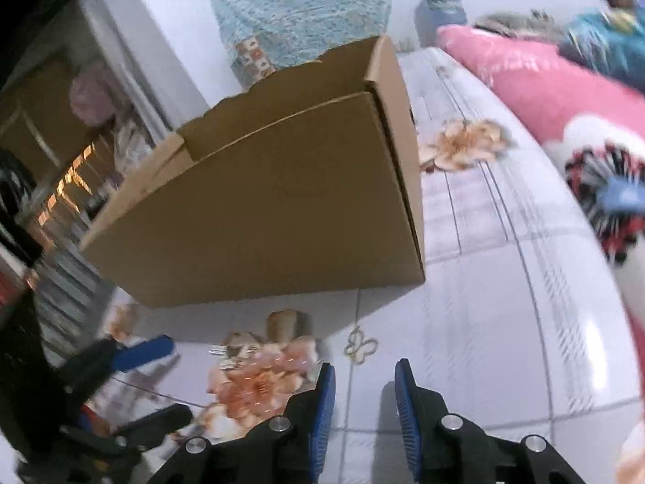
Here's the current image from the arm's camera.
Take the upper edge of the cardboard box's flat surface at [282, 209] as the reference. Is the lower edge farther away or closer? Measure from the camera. Farther away.
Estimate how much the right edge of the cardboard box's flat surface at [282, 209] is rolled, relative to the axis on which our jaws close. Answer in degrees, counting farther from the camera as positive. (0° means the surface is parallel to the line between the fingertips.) -4
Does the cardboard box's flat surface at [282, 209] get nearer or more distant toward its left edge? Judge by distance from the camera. More distant.
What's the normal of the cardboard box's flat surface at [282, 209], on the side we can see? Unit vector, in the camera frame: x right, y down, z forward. (-0.16, 0.77, -0.62)
